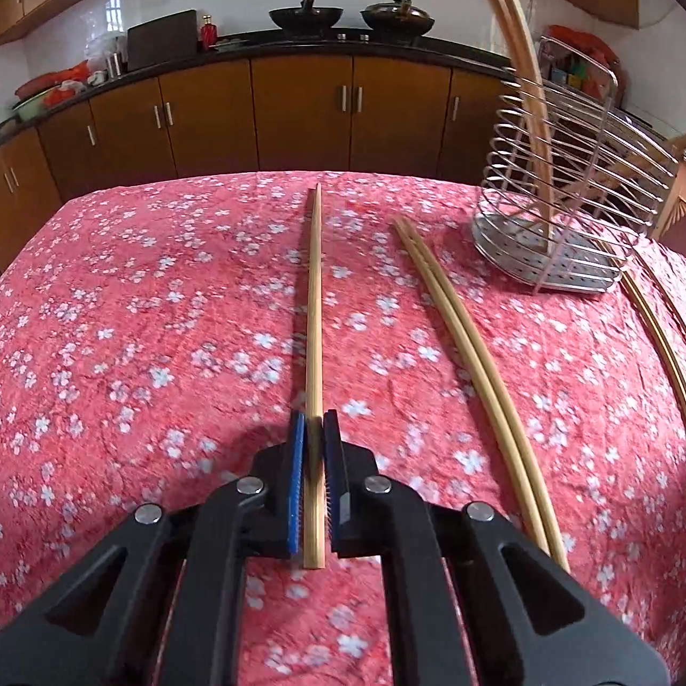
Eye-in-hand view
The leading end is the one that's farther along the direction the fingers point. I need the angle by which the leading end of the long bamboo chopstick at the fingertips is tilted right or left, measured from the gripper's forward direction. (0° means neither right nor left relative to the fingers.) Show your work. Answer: Ends: upper (x=315, y=183); lower (x=314, y=568)
Axis, lower to upper (right, down, forward): x=-0.05, y=-0.79, z=0.62
Fingers: x=-0.09, y=-0.28, z=0.96
Result: 0 deg
